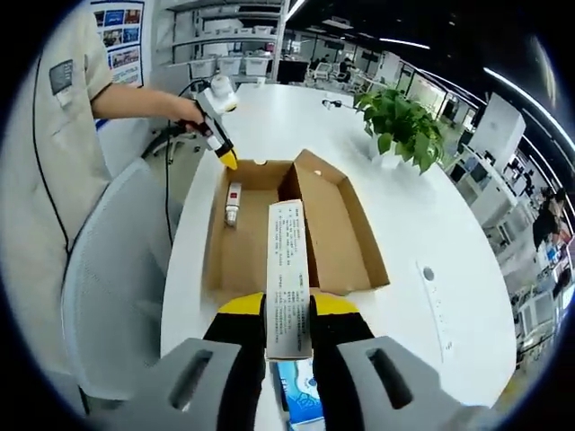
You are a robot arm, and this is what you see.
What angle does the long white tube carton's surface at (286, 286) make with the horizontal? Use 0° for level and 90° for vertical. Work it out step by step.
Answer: Normal (right, down, forward): (-0.14, -0.54, -0.83)
Up: (0.13, -0.63, -0.77)
Result: 17°
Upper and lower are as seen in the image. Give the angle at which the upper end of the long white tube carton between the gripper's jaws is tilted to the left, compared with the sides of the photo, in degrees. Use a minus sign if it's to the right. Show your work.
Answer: Ends: upper (284, 199); lower (287, 360)
Result: 1
